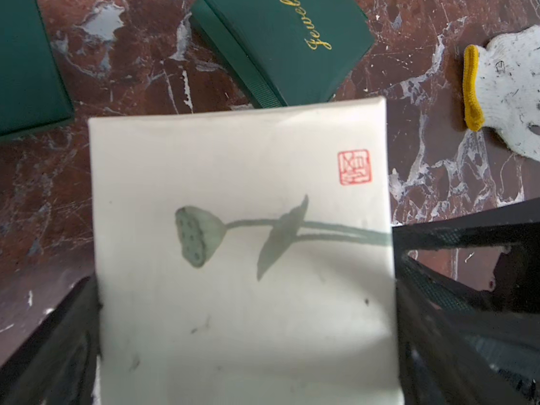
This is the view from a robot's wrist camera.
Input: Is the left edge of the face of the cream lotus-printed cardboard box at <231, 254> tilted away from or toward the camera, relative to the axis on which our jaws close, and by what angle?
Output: 1° away
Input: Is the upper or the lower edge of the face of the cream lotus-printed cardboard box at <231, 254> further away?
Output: lower
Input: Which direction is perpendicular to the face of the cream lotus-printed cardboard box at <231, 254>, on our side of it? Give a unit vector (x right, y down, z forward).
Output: [0.02, 0.20, -0.98]
